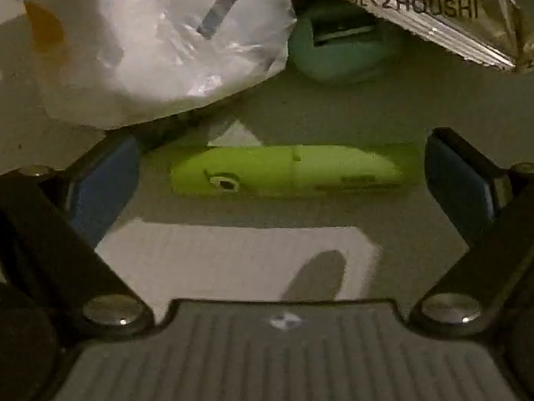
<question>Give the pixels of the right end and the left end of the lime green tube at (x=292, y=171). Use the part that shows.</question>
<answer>(x=423, y=164) and (x=161, y=171)</answer>
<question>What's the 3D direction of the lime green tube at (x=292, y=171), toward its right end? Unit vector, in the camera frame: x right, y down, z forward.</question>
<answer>[0.99, -0.01, -0.14]</answer>
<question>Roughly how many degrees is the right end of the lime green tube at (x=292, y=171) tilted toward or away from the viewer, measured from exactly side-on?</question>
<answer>6° toward</answer>
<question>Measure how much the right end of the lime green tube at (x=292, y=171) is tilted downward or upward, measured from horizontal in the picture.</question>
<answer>2° up</answer>
